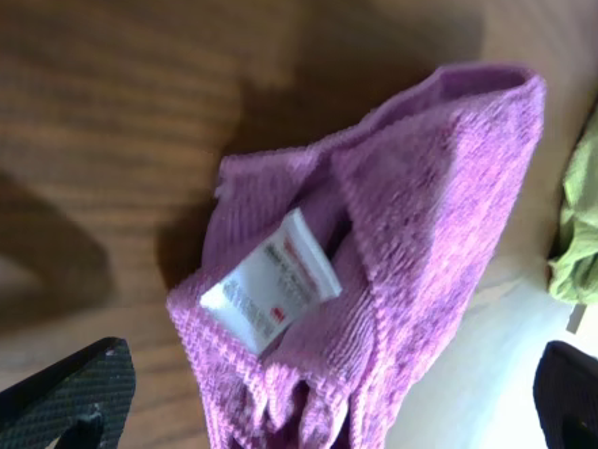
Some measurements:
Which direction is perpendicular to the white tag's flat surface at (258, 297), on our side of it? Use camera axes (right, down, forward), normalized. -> x=0.27, y=0.13, z=-0.95
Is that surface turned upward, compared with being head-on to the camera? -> no
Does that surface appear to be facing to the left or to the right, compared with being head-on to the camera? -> right
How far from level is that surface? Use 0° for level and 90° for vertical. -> 33 degrees
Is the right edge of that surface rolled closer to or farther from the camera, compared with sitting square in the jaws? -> farther
